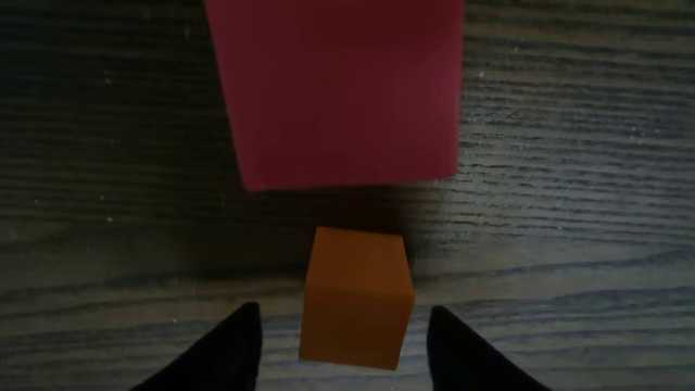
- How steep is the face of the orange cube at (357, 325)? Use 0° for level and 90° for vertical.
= 2°
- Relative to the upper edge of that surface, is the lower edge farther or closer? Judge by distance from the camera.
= farther
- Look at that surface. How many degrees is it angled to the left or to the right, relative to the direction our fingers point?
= 0°
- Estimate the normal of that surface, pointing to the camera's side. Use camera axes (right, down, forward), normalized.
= x=-0.04, y=0.38, z=-0.93
